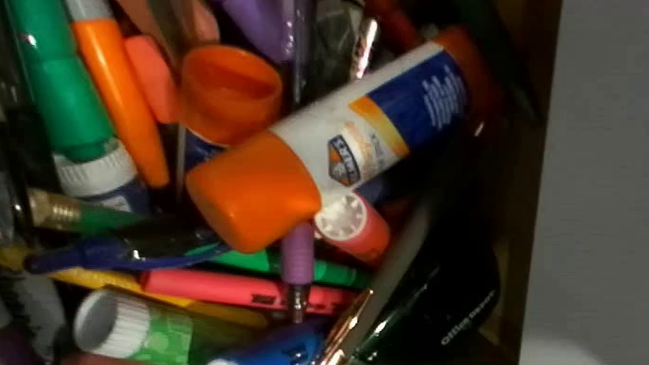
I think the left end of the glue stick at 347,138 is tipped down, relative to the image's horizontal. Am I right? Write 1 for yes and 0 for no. 1
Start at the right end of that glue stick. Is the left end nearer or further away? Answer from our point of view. Nearer
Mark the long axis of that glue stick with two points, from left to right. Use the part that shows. 205,219 and 482,61
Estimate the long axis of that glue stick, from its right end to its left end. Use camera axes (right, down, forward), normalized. x=-0.80, y=0.51, z=-0.32
